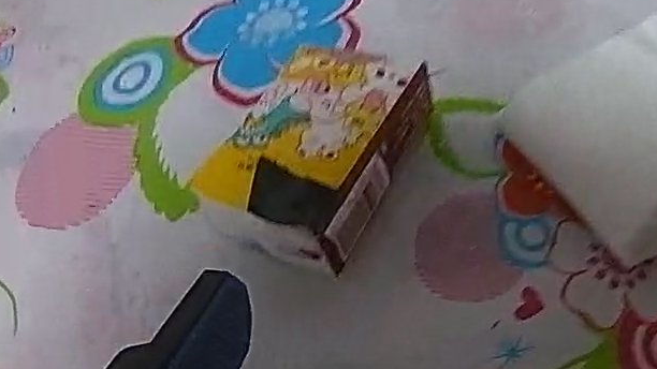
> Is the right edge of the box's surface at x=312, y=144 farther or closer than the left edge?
closer
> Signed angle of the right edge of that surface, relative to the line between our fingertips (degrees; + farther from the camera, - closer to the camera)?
2
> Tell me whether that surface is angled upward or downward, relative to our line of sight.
upward
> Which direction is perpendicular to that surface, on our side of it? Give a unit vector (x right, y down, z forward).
(-0.15, -0.55, -0.82)
